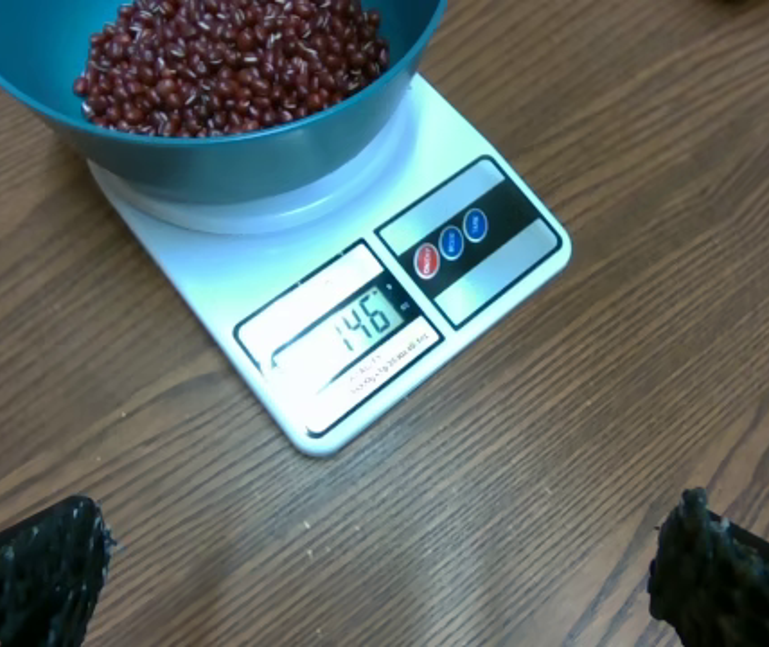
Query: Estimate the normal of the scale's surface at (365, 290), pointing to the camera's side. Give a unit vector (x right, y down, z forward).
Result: x=0.11, y=-0.28, z=-0.95
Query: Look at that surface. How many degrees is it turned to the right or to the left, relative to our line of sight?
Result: To the right by 5 deg
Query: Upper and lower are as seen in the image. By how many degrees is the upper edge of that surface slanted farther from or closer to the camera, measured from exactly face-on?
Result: Farther from the camera by 20 deg
